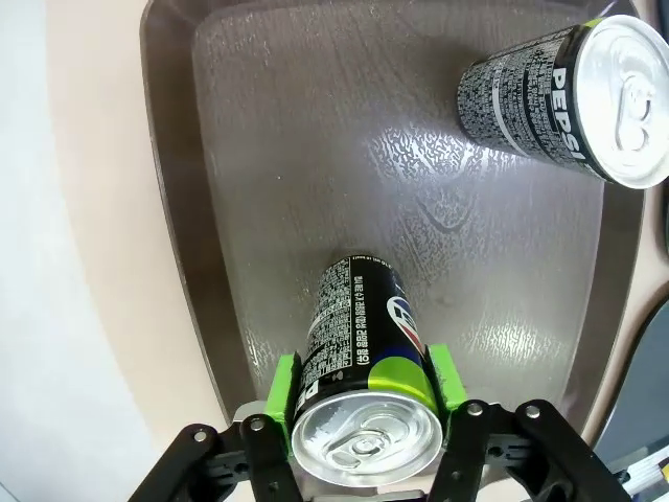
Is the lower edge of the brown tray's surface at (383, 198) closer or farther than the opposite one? Farther.
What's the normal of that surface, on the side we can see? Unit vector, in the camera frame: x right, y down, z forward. (0.01, 0.35, -0.94)
